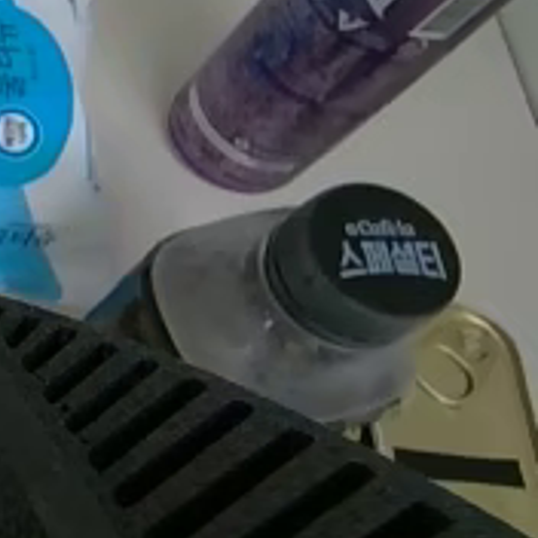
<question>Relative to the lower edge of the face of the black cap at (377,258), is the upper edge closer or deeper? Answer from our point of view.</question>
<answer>deeper</answer>
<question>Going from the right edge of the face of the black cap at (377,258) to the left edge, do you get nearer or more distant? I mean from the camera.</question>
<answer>nearer</answer>
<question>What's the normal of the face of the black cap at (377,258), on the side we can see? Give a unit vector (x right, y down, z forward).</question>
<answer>x=0.46, y=-0.38, z=-0.80</answer>
